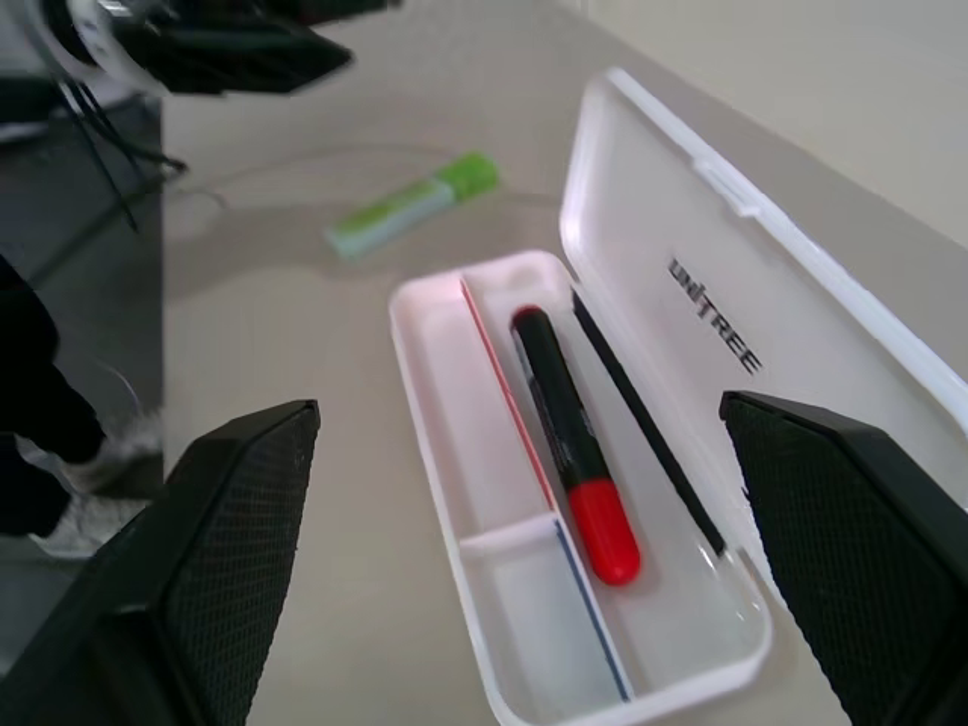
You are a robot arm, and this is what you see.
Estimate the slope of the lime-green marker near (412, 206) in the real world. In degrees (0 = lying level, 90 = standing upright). 0°.
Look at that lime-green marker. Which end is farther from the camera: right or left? Right.
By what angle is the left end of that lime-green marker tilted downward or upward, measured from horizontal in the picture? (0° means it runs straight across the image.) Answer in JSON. {"direction": "down", "degrees": 28}
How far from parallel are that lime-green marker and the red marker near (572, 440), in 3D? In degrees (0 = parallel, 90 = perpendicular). 66°.
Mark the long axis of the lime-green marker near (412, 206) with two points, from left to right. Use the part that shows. (332, 248) and (493, 163)
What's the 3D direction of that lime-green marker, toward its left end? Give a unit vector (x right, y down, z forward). [-0.79, 0.52, -0.32]
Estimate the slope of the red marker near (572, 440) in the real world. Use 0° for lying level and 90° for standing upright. 1°.
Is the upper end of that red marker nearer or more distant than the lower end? More distant.
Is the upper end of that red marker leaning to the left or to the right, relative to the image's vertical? Left.
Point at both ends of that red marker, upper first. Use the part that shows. (521, 308) and (626, 583)
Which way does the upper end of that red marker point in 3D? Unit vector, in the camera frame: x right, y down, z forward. [-0.23, -0.76, 0.61]
